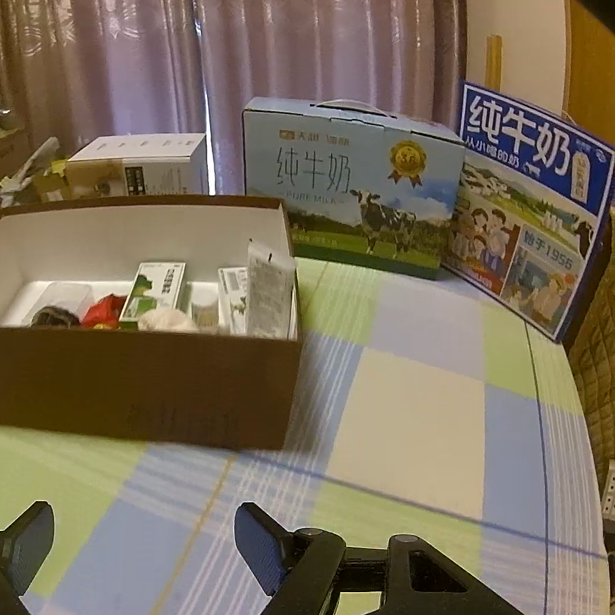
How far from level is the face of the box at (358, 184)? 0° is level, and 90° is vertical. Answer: 90°
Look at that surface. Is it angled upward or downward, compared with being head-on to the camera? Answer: down
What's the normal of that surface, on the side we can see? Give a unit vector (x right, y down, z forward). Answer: (-0.07, 0.57, -0.82)
